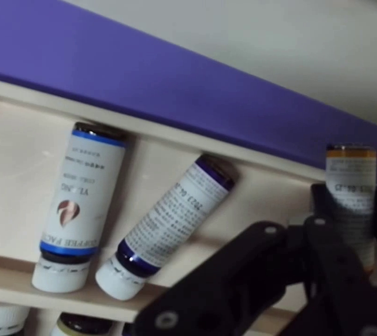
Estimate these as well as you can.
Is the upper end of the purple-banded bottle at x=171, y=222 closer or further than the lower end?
Closer.
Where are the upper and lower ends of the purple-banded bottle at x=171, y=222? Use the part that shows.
x=226, y=161 and x=107, y=293
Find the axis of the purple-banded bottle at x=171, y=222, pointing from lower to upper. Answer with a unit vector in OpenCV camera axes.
x=0.65, y=-0.75, z=-0.10
